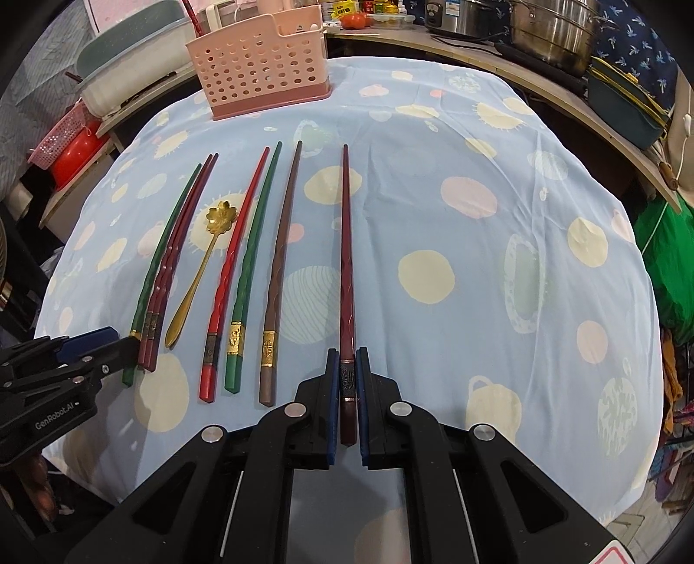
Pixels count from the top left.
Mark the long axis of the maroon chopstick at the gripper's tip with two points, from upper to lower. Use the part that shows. column 345, row 144 and column 348, row 445
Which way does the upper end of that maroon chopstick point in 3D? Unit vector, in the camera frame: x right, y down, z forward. (-0.01, -0.81, 0.58)
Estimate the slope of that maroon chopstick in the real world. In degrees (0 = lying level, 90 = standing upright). 5 degrees.
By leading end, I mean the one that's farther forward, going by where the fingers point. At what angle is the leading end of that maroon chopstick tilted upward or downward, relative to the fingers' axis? Upward by 42 degrees.
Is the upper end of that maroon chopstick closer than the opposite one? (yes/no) No.
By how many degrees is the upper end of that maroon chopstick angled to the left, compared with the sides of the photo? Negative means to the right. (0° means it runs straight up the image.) 1
